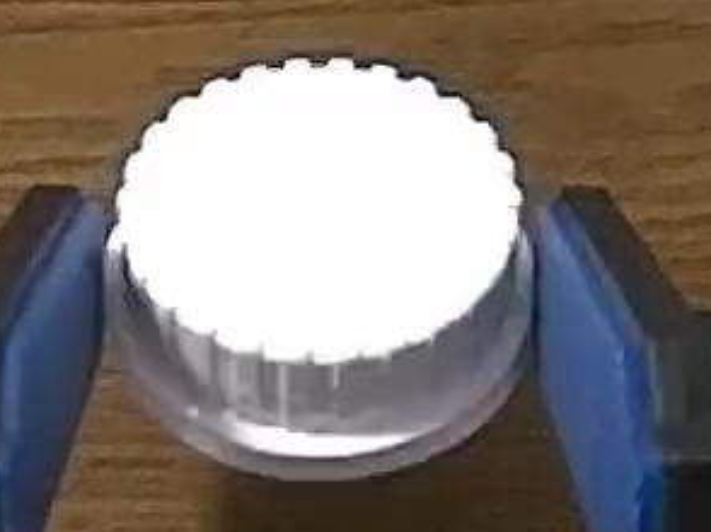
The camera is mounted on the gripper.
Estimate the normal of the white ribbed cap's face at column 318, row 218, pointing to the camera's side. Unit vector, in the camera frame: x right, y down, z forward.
(0.01, -0.69, -0.72)
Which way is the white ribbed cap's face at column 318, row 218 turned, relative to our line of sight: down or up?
up
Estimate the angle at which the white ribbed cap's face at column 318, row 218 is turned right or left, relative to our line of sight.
0°
